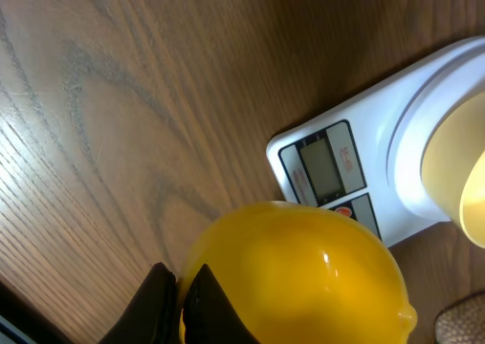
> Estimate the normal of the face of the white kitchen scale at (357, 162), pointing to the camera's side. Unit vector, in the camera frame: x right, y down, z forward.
(0.22, 0.45, -0.87)
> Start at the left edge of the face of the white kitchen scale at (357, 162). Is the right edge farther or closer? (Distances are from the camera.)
farther
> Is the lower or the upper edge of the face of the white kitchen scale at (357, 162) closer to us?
upper
